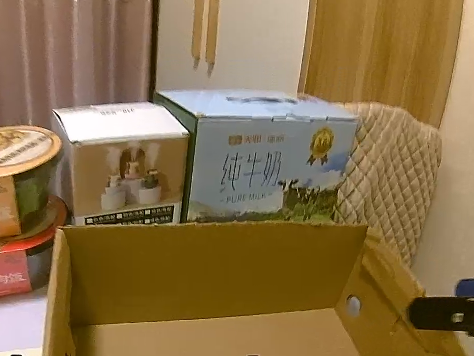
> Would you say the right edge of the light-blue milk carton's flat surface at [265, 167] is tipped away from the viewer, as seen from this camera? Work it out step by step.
Normal (right, down, forward): [0.53, 0.43, -0.73]
Result: Yes
